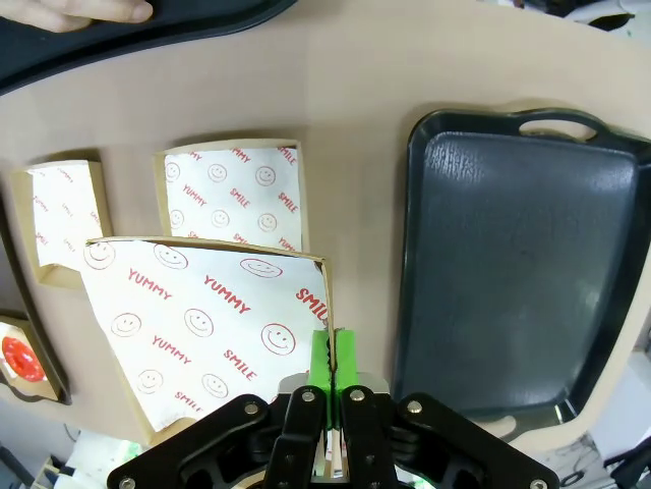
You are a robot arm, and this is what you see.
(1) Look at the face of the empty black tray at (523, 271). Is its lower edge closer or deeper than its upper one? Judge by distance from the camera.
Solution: Deeper.
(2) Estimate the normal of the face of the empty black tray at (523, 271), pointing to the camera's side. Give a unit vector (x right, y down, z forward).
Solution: (-0.05, 0.40, -0.92)
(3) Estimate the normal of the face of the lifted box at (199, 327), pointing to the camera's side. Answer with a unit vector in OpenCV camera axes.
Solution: (-0.08, 0.33, -0.94)
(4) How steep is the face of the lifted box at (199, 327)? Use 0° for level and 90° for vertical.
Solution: 5 degrees.
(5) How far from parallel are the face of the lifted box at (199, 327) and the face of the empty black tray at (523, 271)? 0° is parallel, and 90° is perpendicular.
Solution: 5 degrees.
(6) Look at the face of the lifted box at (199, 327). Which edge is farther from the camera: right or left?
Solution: Left.
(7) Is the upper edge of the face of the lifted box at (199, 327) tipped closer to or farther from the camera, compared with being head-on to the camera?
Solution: Closer.
